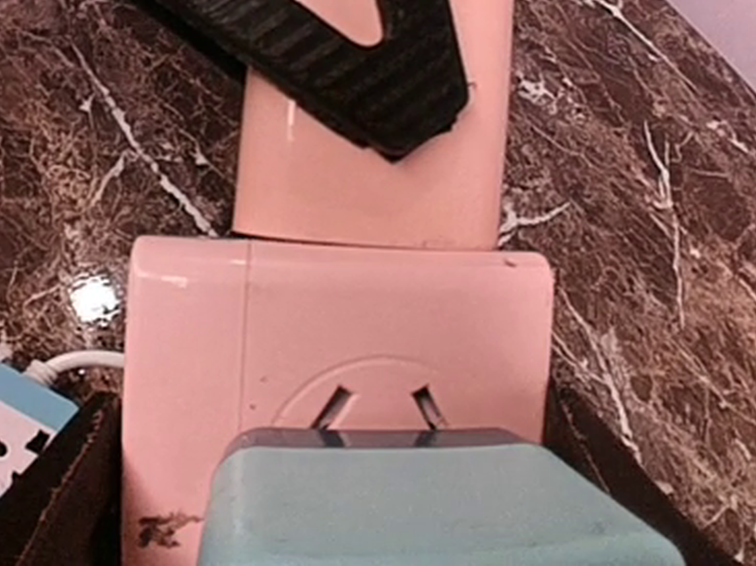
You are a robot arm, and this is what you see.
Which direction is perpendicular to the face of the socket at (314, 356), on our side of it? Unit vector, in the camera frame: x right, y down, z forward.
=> [0.21, 0.03, -0.98]
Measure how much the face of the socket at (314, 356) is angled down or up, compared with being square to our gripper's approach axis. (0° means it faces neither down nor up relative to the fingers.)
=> Up by 41°
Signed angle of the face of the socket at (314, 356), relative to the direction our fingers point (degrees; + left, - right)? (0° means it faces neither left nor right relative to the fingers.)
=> -12
